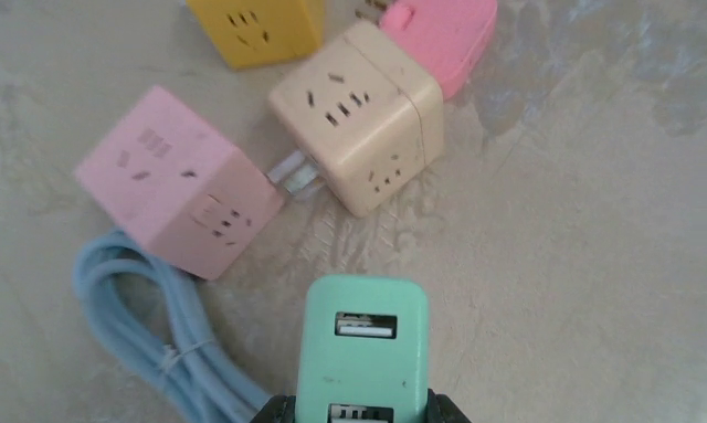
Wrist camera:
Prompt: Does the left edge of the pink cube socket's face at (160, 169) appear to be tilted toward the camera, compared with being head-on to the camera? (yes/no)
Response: No

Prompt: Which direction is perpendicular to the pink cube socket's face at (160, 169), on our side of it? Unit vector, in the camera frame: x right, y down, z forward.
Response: (-0.20, -0.37, -0.90)

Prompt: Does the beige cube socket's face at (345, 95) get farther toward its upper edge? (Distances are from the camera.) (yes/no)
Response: Yes

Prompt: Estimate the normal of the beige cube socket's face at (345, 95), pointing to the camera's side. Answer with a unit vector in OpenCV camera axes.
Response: (-0.19, -0.36, -0.91)

